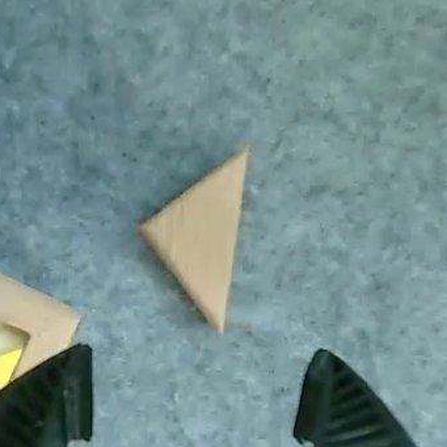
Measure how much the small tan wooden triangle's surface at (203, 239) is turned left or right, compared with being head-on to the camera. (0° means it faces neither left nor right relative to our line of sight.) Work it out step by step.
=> Normal (right, down, forward): x=0.22, y=-0.02, z=-0.98
Result: 11 degrees right.
